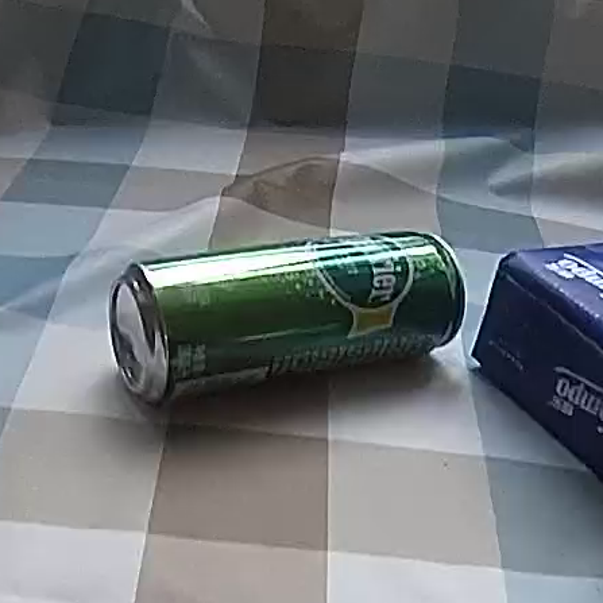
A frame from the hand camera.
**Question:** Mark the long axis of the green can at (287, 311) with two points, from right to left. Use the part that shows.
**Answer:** (464, 286) and (112, 343)

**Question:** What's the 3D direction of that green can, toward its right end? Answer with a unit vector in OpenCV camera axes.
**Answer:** (0.88, -0.14, 0.45)

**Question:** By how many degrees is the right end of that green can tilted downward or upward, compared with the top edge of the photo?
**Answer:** Up by 9 deg.

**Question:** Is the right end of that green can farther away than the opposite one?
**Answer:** Yep.

